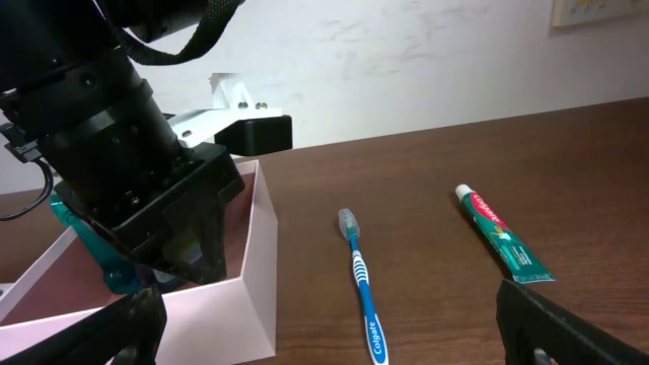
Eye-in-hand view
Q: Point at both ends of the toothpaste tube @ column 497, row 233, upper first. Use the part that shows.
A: column 458, row 186 and column 542, row 287
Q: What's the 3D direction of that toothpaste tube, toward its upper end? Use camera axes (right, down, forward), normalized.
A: x=-0.13, y=-0.54, z=0.83
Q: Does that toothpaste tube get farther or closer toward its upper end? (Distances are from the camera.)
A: Farther.
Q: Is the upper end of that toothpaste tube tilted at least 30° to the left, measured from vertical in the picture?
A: Yes.
